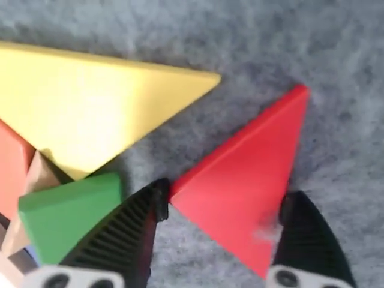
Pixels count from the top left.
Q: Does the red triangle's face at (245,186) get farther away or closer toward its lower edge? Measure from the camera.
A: Farther away
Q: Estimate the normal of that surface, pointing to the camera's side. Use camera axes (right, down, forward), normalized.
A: (-0.02, 0.49, -0.87)
